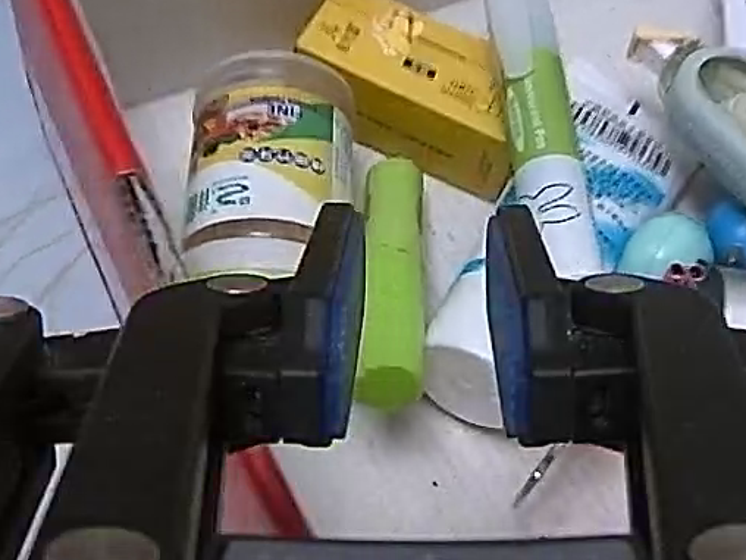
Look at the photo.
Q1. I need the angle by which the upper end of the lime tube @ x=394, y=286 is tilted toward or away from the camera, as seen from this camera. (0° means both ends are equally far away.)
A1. Away from the camera by 41°

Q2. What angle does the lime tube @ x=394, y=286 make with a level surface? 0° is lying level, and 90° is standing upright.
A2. 13°

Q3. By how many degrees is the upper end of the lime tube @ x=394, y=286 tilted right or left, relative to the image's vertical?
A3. 0°

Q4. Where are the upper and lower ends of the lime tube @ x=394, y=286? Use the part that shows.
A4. x=395, y=157 and x=393, y=413

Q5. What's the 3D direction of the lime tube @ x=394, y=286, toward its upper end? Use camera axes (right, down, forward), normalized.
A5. x=0.02, y=-0.76, z=0.65

